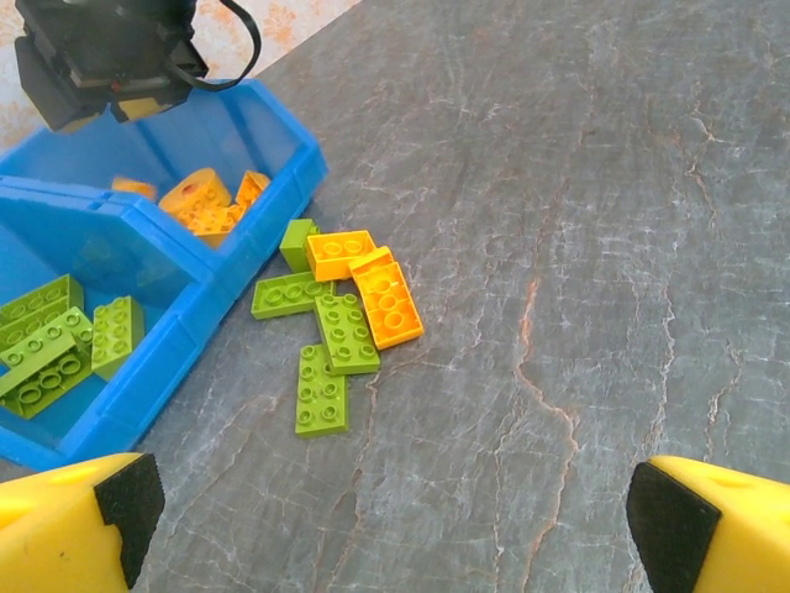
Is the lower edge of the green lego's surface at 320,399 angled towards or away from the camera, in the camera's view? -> Towards the camera.
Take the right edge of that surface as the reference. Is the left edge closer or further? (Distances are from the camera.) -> Further.
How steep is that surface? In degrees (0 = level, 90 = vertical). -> 1°.
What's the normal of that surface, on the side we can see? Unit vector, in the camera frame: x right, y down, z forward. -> (-0.22, -0.62, -0.76)
